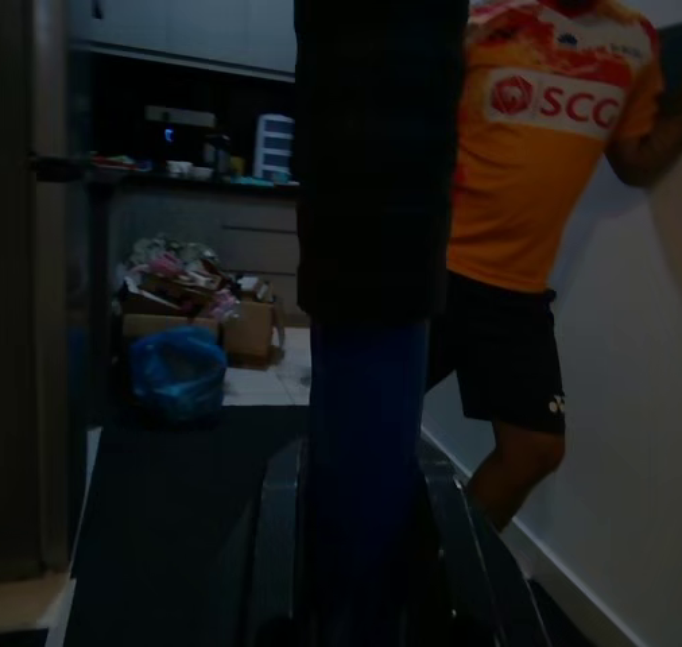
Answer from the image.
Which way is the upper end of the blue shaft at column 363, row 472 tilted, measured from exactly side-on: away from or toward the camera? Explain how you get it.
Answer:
Ends: upper column 370, row 320; lower column 354, row 645
Axis, lower to upper (right, down, forward): [0.03, -0.96, -0.28]
Result: Toward
